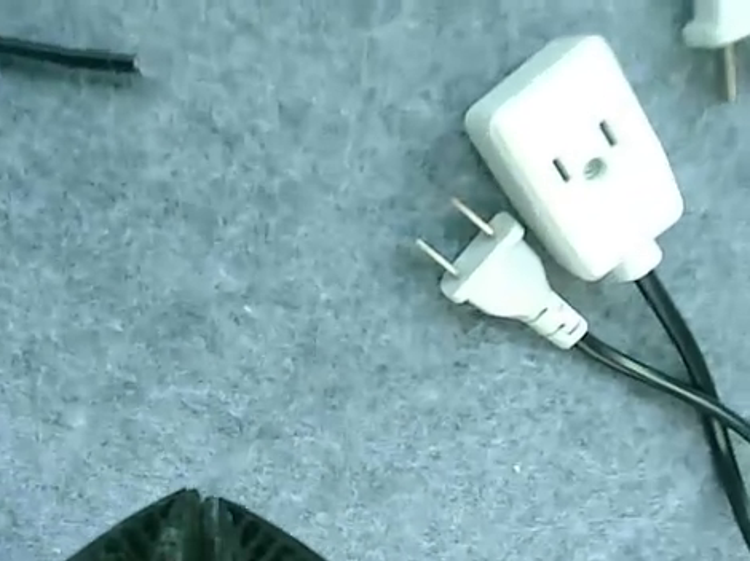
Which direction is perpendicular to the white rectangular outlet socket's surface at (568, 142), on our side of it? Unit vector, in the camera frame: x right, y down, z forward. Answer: [0.25, 0.24, -0.94]
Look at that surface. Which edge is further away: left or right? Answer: The right edge.
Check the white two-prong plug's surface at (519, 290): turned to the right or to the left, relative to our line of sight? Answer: To the right.
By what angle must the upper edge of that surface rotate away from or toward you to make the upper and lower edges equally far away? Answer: Turn it 25° away from me.
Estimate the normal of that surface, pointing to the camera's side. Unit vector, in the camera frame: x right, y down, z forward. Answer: [0.29, 0.35, -0.89]
